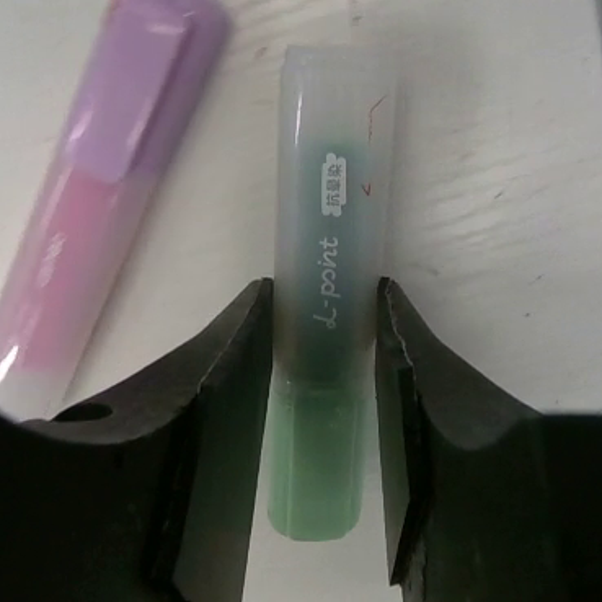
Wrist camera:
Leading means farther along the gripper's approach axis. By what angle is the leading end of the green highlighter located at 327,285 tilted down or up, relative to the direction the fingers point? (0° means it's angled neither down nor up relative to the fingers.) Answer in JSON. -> {"direction": "up", "degrees": 49}
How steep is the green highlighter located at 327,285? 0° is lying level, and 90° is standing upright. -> 7 degrees
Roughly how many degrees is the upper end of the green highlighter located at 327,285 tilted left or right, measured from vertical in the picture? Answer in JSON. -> {"direction": "right", "degrees": 5}
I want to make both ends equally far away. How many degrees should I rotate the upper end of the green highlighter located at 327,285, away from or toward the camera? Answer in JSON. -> {"turn": "away", "degrees": 18}
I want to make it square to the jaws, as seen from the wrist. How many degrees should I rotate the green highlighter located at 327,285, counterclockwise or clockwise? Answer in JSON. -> {"turn": "counterclockwise", "degrees": 6}
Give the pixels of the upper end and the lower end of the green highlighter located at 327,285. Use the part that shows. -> 346,47 and 307,540
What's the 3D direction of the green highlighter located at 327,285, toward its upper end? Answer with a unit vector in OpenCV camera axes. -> x=0.07, y=-0.95, z=-0.30
